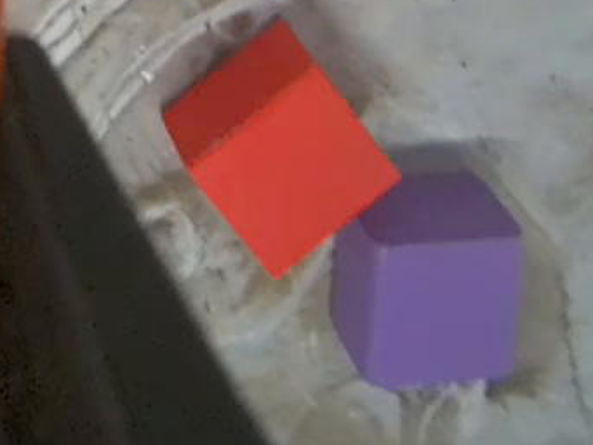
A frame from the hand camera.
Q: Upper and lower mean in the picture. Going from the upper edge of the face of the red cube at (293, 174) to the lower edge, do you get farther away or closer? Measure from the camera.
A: farther away
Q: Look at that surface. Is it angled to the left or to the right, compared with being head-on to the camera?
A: right
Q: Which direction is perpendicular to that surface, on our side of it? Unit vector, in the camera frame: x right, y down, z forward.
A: [0.36, 0.64, -0.68]
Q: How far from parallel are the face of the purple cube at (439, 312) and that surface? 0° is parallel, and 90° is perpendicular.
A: 1 deg
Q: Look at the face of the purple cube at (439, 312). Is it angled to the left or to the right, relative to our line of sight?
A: right
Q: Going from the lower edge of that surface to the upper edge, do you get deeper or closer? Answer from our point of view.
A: closer
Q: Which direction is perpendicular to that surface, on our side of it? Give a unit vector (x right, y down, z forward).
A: [0.37, 0.65, -0.67]
